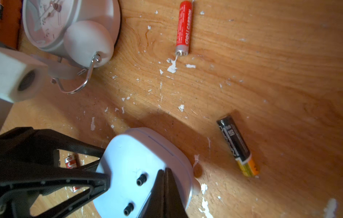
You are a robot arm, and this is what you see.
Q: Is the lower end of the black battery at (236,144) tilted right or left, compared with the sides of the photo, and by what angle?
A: 27 deg right
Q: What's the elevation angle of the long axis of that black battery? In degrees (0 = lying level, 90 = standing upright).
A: 0 deg
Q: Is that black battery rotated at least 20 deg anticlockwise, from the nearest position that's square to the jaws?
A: yes
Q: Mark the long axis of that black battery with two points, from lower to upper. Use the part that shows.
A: (252,176) and (222,117)
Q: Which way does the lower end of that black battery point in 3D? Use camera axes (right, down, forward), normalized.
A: [0.42, 0.90, -0.13]
